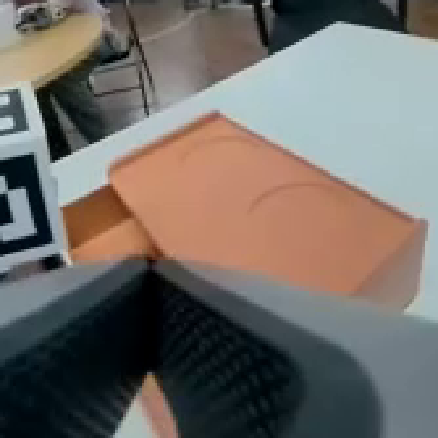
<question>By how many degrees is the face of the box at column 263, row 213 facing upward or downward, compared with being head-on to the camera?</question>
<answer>45 deg up</answer>
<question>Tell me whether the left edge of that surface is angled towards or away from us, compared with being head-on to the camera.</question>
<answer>away</answer>
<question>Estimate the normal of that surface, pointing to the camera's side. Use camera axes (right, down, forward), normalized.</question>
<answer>x=-0.20, y=-0.69, z=-0.69</answer>
